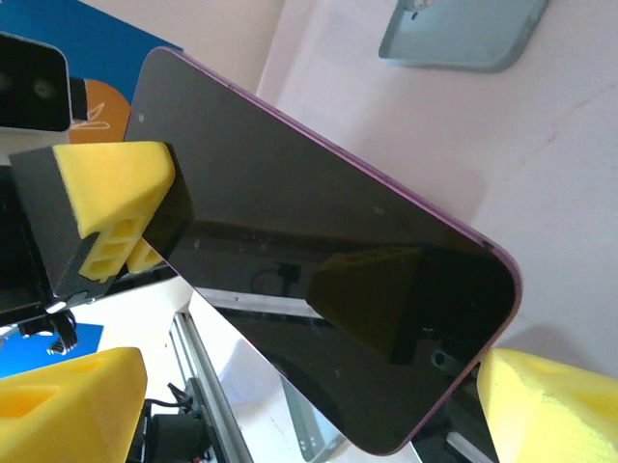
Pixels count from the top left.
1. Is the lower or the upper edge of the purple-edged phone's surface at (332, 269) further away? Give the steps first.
Normal (right, down, forward): x=-0.54, y=0.09, z=-0.84
Result: the lower edge
